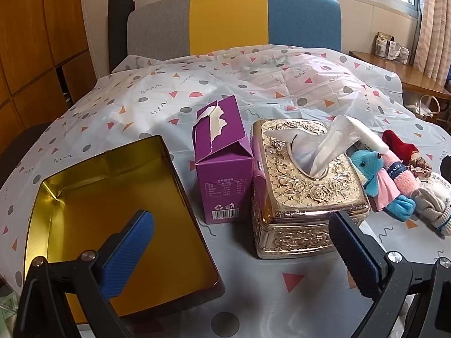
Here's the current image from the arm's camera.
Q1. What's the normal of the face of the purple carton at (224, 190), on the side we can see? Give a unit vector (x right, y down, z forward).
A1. (0.14, 0.68, -0.72)

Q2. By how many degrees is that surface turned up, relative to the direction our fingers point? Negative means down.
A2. -23

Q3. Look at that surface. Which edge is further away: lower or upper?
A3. the lower edge

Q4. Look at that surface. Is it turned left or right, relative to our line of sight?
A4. right

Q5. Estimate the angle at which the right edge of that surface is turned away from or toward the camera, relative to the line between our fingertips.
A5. 11 degrees away from the camera

